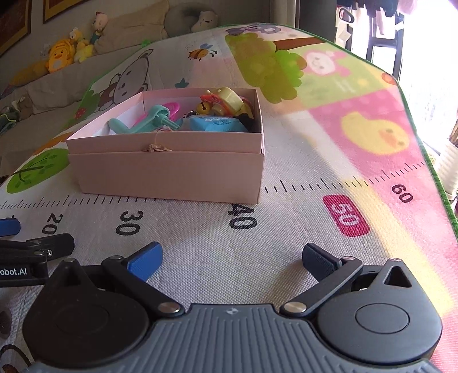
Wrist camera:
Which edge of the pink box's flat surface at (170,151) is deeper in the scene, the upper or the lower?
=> lower
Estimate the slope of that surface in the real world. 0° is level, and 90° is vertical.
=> 76 deg
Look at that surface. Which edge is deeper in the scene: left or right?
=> left
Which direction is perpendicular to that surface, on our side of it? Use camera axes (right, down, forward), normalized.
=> x=-0.09, y=0.79, z=-0.61
